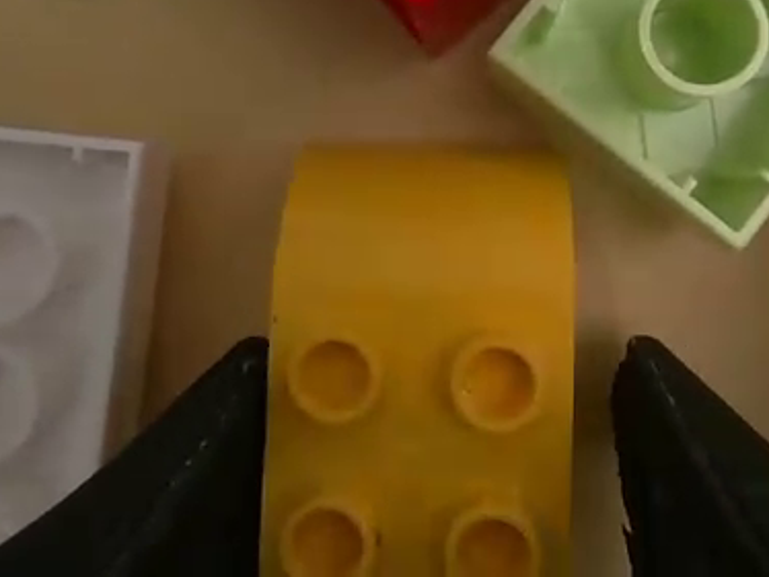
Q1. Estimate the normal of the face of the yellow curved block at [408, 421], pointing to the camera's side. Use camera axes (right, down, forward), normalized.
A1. (-0.06, 0.09, -0.99)

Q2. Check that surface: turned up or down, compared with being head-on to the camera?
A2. Down.

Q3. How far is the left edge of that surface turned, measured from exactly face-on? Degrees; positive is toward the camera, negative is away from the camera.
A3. -2

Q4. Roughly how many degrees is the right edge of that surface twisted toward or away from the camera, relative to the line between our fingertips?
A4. 1 degree away from the camera.

